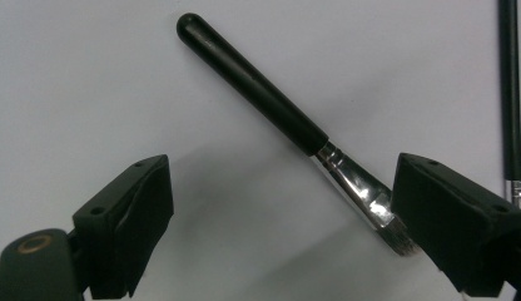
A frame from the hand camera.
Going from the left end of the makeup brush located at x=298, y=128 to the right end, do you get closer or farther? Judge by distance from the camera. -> farther
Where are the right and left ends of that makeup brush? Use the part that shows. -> x=421, y=247 and x=181, y=16
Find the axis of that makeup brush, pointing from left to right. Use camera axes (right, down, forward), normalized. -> x=0.73, y=0.67, z=0.15
